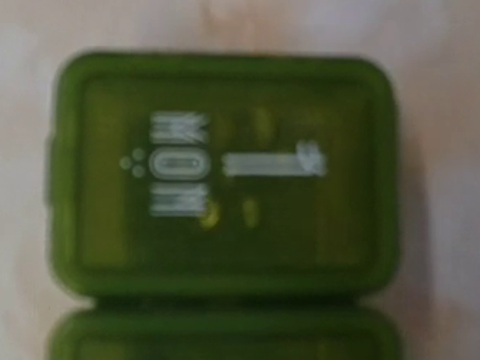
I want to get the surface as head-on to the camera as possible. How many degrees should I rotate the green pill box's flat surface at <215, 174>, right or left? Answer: turn it 7 degrees left
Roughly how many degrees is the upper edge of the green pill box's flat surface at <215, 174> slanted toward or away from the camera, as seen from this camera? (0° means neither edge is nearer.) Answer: 6 degrees away from the camera
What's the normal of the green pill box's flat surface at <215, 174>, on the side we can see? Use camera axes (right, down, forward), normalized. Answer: (0.15, -0.10, -0.98)
